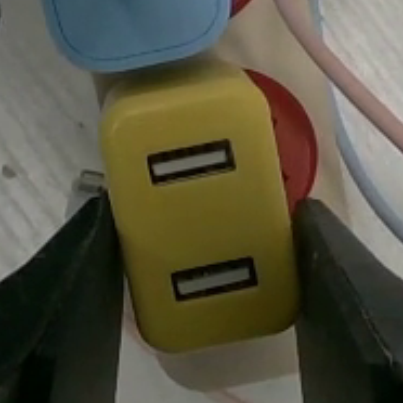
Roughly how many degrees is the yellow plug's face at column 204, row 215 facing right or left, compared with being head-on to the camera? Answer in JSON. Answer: {"direction": "right", "degrees": 4}
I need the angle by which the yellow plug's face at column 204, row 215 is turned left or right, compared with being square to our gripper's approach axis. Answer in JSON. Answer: {"direction": "right", "degrees": 7}
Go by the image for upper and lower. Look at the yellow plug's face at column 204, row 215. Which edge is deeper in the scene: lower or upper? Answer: lower
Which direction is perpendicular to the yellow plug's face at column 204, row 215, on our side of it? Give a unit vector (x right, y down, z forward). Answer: [0.06, 0.21, -0.98]
